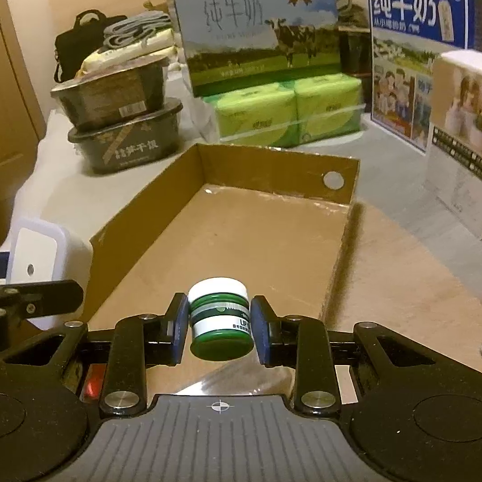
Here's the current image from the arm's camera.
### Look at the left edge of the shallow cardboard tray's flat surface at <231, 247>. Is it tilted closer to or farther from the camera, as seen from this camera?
farther

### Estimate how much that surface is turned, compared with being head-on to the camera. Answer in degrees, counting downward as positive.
-47

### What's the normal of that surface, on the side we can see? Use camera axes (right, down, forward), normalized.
[-0.10, -0.74, -0.66]

